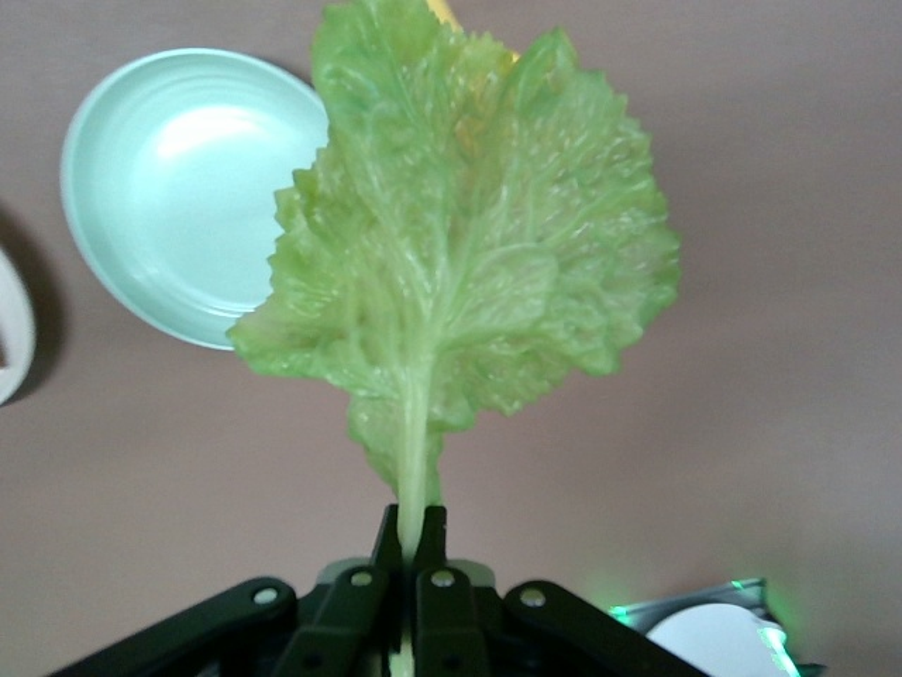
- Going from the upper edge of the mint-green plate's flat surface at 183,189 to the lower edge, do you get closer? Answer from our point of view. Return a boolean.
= False
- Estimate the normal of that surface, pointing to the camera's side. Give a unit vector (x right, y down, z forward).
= (0.09, 0.44, -0.89)
